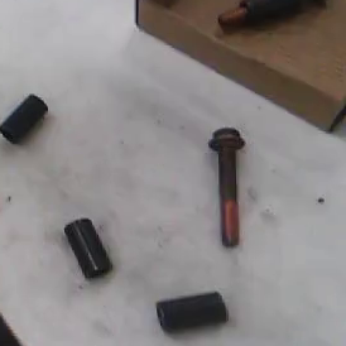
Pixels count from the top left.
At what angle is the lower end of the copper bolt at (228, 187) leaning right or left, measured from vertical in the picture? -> right by 2 degrees
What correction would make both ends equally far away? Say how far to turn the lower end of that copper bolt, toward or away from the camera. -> turn it away from the camera by 21 degrees
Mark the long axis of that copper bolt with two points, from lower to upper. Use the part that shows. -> (230, 246) and (226, 128)
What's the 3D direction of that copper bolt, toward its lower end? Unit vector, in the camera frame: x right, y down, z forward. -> x=-0.01, y=0.92, z=-0.38
